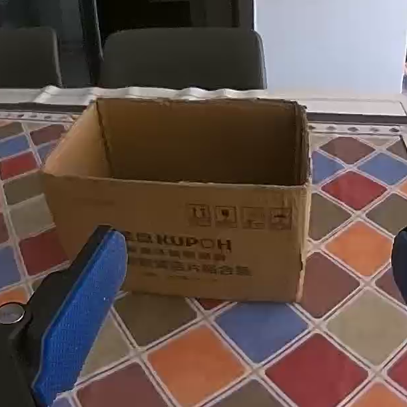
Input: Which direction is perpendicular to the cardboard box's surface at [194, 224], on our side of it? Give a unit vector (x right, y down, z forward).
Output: x=-0.17, y=0.65, z=-0.74
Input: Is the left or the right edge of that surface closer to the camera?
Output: Right.
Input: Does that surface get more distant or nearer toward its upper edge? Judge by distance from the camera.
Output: Nearer.
